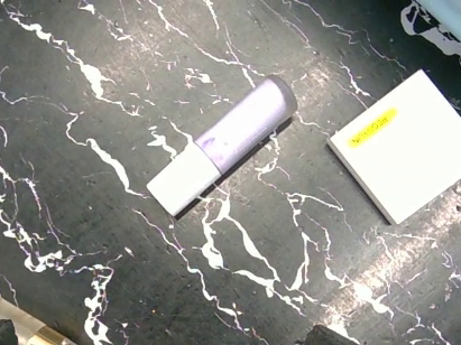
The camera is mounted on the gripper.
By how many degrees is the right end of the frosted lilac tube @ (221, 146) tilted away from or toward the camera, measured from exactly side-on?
8 deg away
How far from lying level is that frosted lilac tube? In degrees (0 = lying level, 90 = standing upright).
0 deg
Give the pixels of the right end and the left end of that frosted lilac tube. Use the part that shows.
(287, 85) and (160, 203)
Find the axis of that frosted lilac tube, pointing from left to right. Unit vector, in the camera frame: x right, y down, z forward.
[0.74, -0.67, 0.11]
